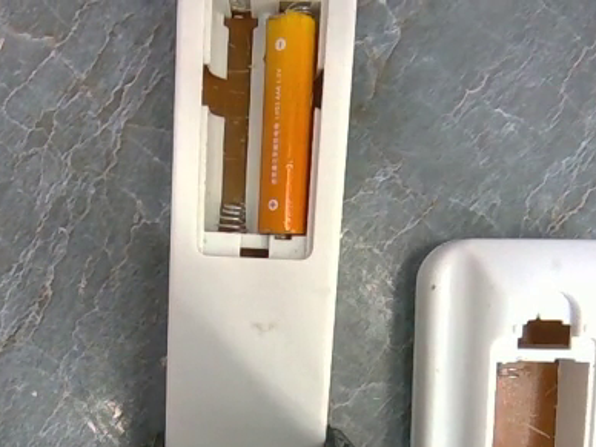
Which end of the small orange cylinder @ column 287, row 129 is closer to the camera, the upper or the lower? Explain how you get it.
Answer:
Ends: upper column 292, row 11; lower column 281, row 234
Axis, lower to upper (right, down, forward): (0.05, -0.99, 0.10)
Result: The lower end.
